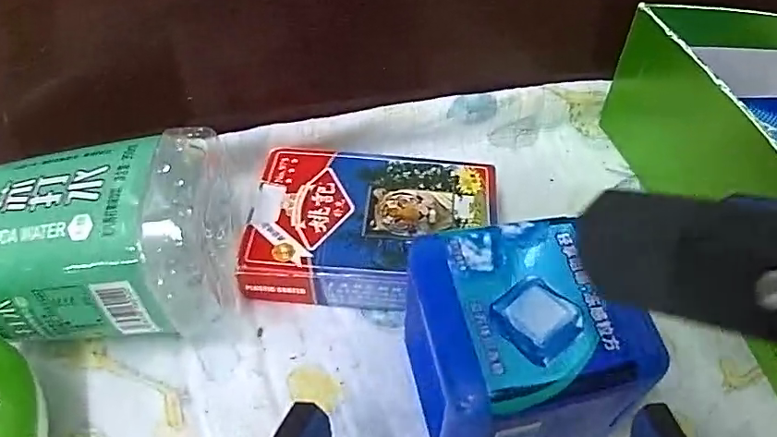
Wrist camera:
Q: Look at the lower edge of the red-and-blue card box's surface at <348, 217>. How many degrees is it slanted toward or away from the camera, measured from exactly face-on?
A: 40° toward.
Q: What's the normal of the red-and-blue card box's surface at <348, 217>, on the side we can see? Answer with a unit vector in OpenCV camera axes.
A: (0.03, -0.65, -0.76)
